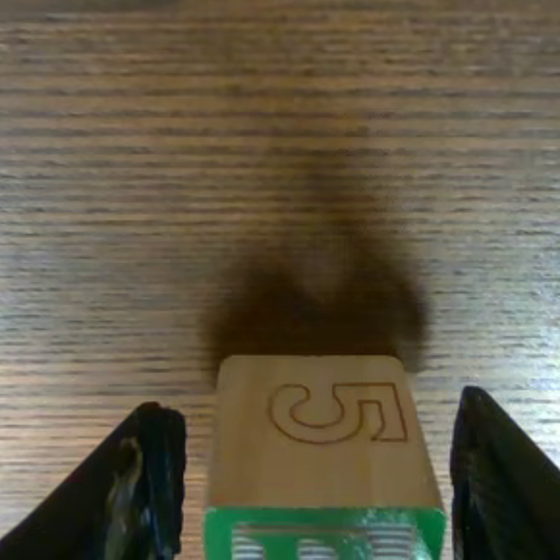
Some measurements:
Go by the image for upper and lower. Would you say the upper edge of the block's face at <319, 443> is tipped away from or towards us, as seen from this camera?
Away
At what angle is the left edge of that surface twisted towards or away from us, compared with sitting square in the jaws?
0°
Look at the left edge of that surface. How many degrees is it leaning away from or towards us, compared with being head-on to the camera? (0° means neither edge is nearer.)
Towards by 3°
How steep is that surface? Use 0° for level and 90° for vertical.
86°
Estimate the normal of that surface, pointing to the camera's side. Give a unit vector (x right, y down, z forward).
(0.00, -0.83, -0.56)
